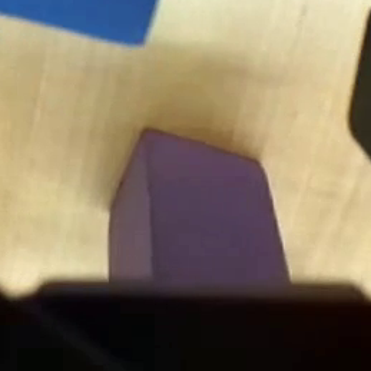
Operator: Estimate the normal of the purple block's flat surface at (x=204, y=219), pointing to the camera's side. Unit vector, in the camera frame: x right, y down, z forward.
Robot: x=0.31, y=-0.77, z=-0.56
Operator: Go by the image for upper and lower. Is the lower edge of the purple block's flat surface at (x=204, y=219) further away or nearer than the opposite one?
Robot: Nearer.
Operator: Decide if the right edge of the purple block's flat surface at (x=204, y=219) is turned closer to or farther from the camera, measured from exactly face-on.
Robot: Farther.
